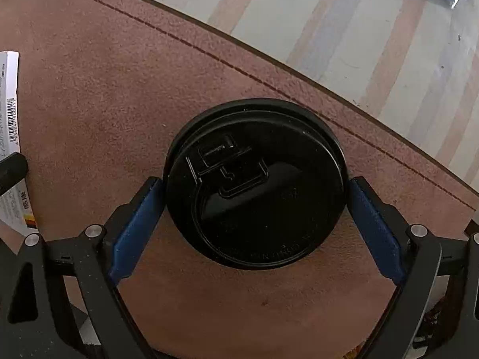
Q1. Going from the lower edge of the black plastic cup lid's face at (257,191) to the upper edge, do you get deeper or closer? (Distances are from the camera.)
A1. Closer.

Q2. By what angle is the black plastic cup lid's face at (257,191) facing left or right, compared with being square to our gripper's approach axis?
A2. 2° right.

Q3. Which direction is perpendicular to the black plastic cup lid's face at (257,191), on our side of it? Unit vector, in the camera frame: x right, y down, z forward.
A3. (-0.02, 0.38, -0.93)

